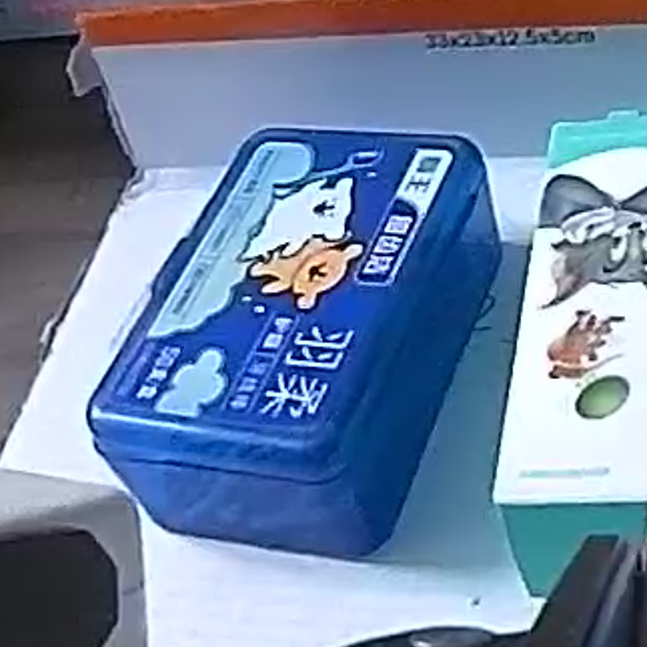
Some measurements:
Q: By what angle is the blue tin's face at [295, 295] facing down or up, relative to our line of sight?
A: 47 degrees up
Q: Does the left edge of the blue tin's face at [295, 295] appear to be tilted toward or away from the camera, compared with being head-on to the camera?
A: away from the camera
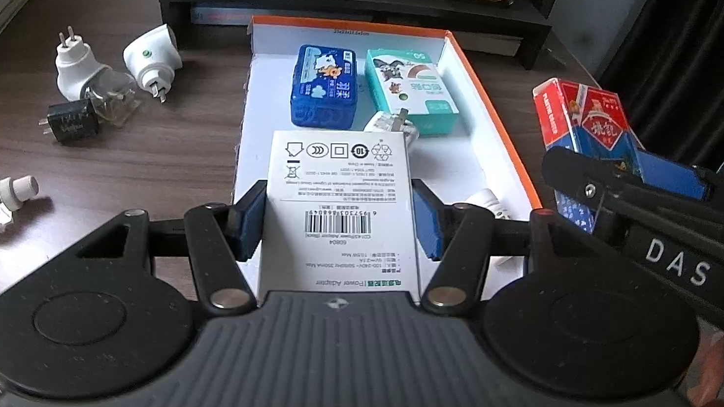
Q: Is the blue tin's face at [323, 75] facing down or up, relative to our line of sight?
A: up
